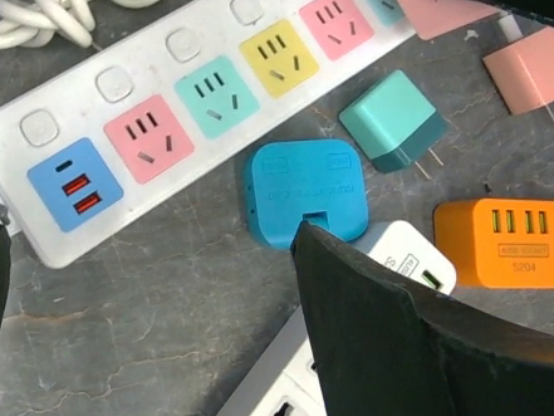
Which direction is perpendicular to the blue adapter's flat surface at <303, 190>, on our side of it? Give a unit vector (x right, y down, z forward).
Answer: (0.39, -0.10, -0.91)
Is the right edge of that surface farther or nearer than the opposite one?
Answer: farther
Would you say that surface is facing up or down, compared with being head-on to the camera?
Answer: up
